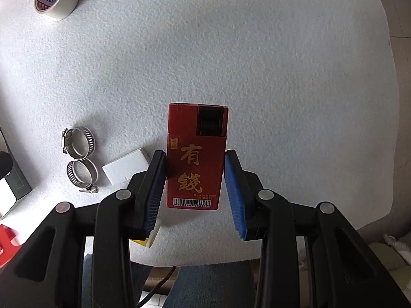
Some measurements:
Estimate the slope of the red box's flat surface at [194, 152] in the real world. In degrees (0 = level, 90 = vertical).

3 deg

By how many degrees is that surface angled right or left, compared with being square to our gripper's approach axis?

0 deg

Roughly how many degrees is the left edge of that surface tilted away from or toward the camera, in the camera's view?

0 deg

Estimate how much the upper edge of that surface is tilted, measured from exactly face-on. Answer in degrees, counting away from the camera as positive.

-19

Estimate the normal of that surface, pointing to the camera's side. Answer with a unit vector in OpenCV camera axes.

[0.04, 0.33, -0.94]

